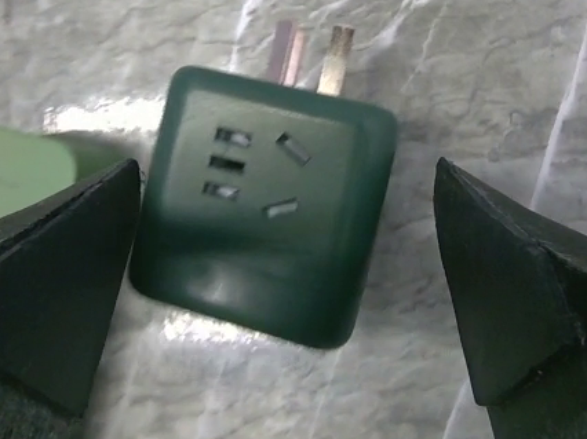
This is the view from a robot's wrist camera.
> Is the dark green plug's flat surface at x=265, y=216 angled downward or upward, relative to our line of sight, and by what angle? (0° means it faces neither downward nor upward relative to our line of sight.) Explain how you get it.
Normal (right, down, forward): (-0.19, 0.17, -0.97)
Result: Down by 10 deg.
